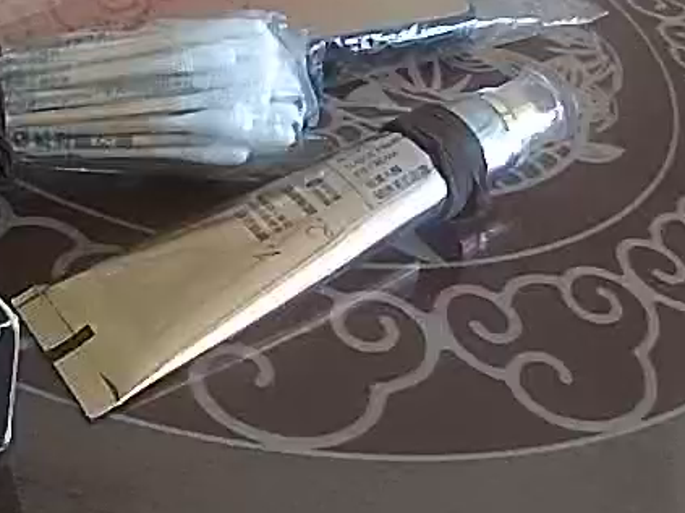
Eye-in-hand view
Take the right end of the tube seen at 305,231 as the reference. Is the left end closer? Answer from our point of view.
yes
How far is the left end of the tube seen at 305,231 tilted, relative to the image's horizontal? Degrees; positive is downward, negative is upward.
28
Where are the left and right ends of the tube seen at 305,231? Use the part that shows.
45,367 and 562,91
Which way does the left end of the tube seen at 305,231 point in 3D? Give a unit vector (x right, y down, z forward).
(-0.80, 0.44, -0.42)
